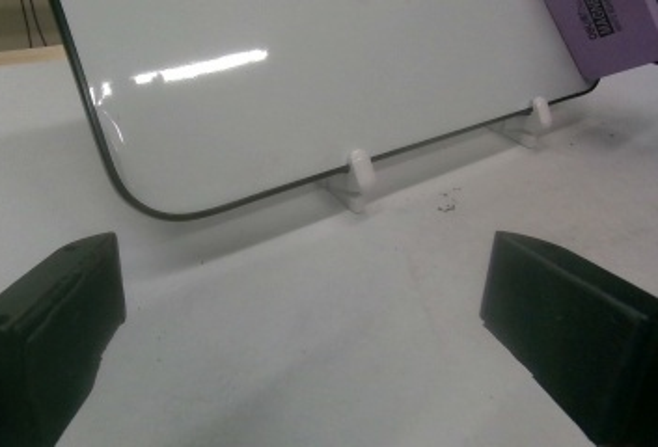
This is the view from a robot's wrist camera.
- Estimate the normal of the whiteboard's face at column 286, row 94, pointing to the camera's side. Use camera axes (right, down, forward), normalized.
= (0.57, -0.01, -0.82)
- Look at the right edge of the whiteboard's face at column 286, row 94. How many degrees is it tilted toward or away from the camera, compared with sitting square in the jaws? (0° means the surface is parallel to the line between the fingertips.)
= Away by 25°
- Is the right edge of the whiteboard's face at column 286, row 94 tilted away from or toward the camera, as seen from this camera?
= Away
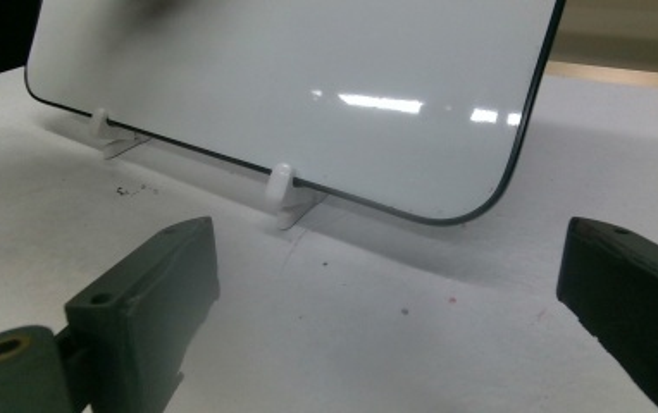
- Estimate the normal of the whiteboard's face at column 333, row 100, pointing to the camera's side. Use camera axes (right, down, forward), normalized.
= (-0.47, -0.06, -0.88)
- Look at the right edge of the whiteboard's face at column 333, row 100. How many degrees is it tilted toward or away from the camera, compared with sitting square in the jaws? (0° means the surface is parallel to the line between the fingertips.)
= Toward by 25°
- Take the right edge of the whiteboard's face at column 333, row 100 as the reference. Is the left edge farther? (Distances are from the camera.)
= Yep
